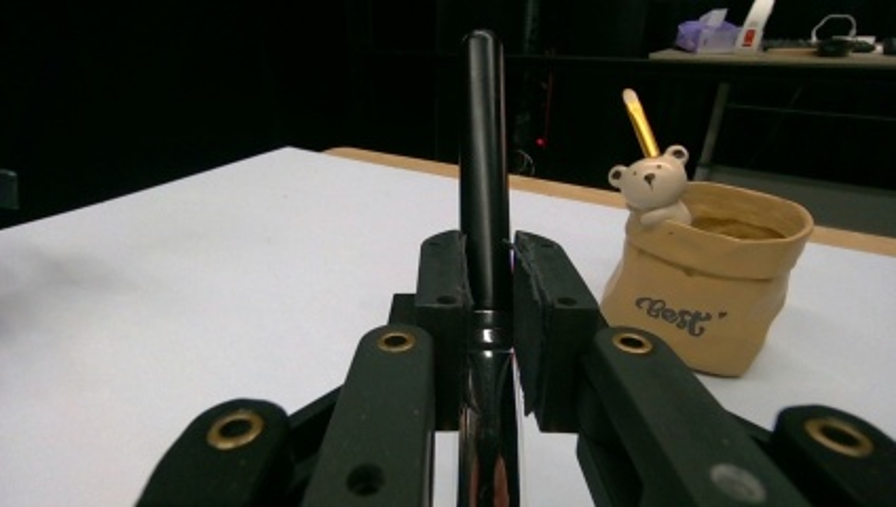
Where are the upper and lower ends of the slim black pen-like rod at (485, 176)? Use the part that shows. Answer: (480, 30) and (490, 309)
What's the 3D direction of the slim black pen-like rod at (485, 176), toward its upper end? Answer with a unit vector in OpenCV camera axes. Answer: (-0.02, -0.98, 0.19)
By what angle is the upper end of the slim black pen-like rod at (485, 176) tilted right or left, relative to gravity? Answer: 3° left.
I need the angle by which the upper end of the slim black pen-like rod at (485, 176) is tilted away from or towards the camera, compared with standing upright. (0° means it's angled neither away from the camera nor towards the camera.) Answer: 39° away.
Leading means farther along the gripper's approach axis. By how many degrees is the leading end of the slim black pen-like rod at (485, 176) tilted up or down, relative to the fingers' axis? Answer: 61° up.
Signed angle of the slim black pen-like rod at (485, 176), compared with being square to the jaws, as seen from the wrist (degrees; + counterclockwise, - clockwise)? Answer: 1
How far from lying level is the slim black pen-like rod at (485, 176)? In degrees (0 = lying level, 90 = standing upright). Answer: 51°.
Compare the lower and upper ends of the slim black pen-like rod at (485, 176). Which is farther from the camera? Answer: Upper.
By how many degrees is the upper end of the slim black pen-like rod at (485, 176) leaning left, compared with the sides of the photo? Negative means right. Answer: 2
